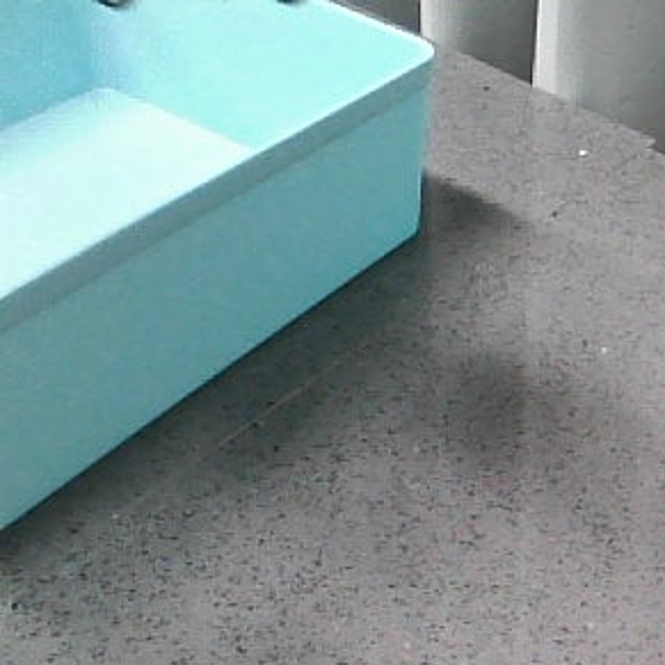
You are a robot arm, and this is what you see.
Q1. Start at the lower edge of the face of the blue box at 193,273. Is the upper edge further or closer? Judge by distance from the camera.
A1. Closer

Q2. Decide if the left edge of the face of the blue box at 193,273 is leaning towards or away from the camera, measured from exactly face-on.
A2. Towards

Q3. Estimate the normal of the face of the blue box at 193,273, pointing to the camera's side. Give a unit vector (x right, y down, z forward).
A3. [0.78, 0.42, -0.47]

